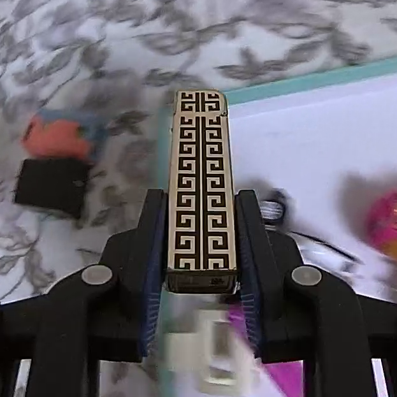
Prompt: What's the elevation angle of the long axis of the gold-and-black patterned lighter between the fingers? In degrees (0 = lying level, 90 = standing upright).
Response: 20°

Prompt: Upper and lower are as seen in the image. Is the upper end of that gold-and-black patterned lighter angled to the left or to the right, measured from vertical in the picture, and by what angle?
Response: 1° left

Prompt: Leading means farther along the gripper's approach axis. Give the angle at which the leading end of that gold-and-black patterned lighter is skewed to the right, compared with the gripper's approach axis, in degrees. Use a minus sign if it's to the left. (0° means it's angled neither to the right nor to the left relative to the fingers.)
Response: 0

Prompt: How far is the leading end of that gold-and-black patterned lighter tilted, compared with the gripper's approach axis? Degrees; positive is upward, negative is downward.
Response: 23

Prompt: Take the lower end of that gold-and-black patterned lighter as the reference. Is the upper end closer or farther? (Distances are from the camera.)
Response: Farther

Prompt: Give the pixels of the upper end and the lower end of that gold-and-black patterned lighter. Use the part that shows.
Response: (x=200, y=90) and (x=202, y=293)

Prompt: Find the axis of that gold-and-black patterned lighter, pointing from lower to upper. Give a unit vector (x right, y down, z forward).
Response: x=0.00, y=-0.79, z=0.61

